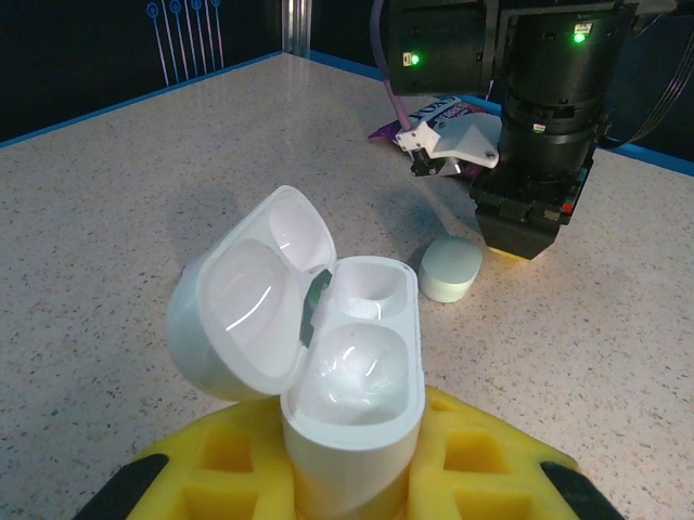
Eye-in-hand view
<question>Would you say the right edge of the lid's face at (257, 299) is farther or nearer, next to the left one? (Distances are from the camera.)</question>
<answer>farther</answer>
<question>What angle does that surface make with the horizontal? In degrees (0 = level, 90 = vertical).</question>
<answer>49 degrees</answer>
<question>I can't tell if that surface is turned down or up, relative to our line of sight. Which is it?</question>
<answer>up</answer>
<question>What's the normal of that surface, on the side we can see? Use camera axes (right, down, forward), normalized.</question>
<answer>[0.80, -0.50, -0.32]</answer>
